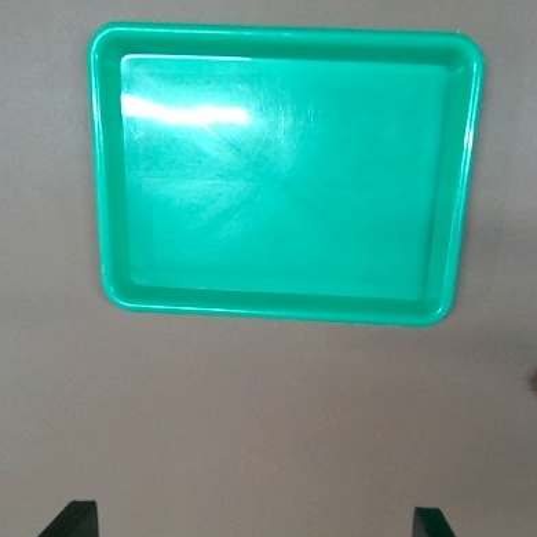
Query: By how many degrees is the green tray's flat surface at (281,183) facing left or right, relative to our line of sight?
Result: Left by 4°.
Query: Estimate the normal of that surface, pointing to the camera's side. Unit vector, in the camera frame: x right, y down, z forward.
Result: x=-0.09, y=0.19, z=-0.98
